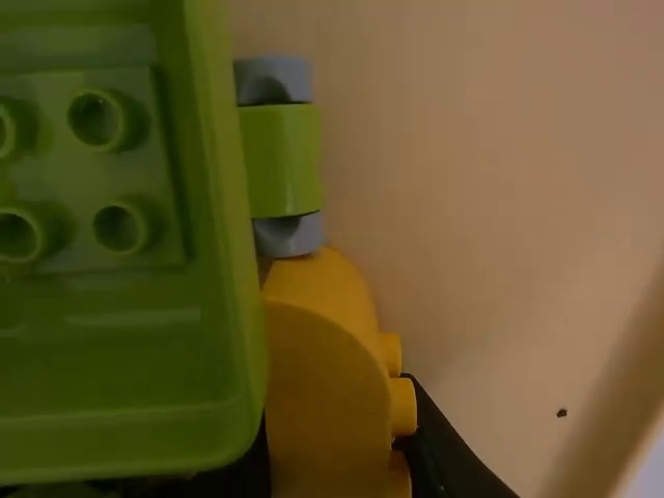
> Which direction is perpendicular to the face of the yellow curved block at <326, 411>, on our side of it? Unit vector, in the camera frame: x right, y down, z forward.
[-0.03, 0.26, -0.97]
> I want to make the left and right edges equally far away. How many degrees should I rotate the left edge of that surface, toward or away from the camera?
Turn it toward the camera by 3°.
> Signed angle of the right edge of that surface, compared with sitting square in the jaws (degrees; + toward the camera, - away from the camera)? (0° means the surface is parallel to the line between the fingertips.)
1
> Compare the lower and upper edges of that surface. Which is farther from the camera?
Lower.
